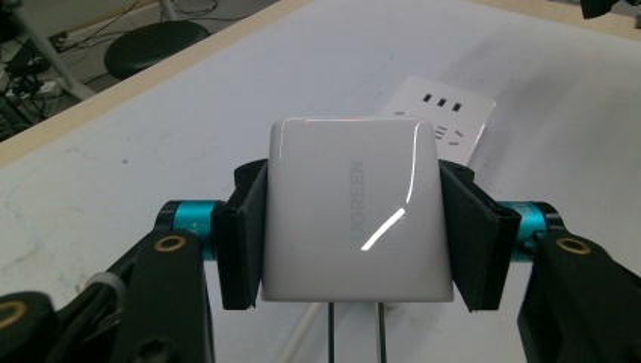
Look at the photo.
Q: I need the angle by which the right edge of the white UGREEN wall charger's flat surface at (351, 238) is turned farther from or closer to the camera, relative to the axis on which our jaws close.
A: Closer by 3 degrees
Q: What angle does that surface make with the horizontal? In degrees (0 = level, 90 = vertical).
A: 24 degrees
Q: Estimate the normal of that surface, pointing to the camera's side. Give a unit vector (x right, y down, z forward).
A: x=-0.05, y=-0.26, z=-0.96
